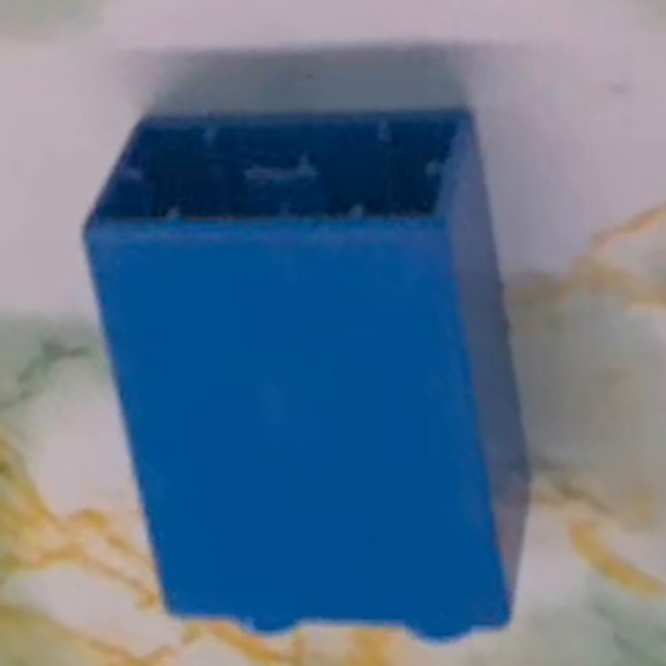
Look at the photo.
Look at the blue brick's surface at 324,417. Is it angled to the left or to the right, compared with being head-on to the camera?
left

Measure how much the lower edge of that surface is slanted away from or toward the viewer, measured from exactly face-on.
away by 41°

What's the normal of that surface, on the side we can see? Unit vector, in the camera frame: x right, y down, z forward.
[-0.20, 0.61, -0.76]

